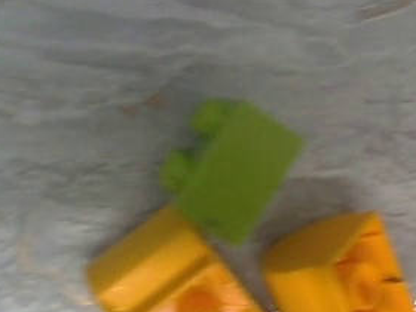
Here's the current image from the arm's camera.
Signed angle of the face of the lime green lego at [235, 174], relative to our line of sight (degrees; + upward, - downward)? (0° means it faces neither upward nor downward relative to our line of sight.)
-7
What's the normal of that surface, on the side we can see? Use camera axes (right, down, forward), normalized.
x=0.09, y=0.09, z=-0.99
